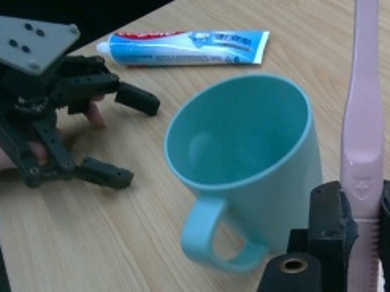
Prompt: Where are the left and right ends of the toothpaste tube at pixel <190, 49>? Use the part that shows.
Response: <98, 51> and <269, 47>

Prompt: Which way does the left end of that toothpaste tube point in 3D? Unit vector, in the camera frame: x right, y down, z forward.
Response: x=-0.89, y=0.01, z=0.46

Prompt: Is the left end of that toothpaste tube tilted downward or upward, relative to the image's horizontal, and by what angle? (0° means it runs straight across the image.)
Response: 1 deg down.

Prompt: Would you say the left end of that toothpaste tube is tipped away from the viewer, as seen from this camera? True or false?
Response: True.

